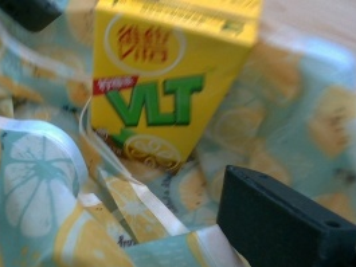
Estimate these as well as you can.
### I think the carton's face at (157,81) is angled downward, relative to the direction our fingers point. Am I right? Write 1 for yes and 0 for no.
1

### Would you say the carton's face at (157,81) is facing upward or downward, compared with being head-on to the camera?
down

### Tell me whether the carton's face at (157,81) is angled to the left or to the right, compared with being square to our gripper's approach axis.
left

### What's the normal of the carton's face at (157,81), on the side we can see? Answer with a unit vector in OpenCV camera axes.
[-0.20, 0.73, -0.65]

